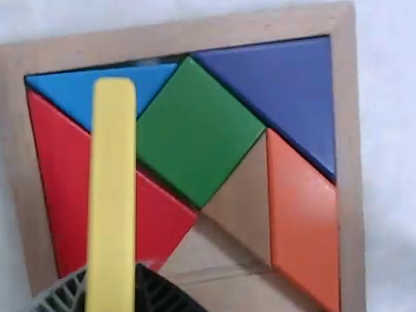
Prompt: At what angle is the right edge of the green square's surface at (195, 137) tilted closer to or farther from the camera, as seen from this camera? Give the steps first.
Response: Normal (right, down, forward): x=0.27, y=0.14, z=-0.95
Result: 14° farther

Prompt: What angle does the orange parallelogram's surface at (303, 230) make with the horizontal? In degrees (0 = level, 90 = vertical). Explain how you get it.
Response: Normal (right, down, forward): x=0.28, y=0.14, z=-0.95
Up: x=0.28, y=0.15, z=-0.95
Result: 1°

